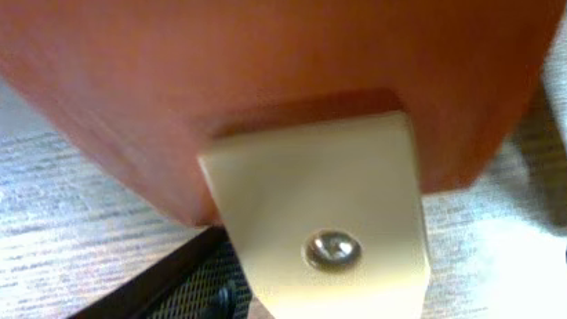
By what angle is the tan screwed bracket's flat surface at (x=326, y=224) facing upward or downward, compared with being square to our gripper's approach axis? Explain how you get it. Normal (right, down, forward): x=-0.19, y=0.55, z=-0.81
Fingers: x=0.23, y=-0.58, z=0.78
Result: 2 deg upward.
